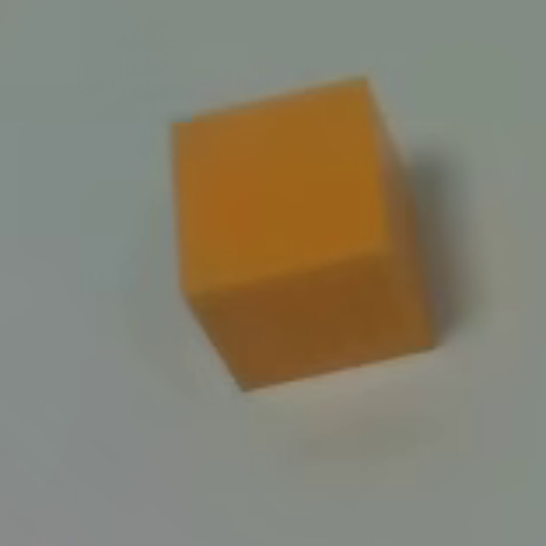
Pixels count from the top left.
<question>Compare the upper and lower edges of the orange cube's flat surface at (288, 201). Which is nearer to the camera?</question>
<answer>lower</answer>
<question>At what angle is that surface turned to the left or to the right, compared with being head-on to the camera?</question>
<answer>18 degrees left</answer>
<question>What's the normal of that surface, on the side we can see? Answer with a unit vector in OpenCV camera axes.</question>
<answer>[-0.27, -0.52, -0.81]</answer>
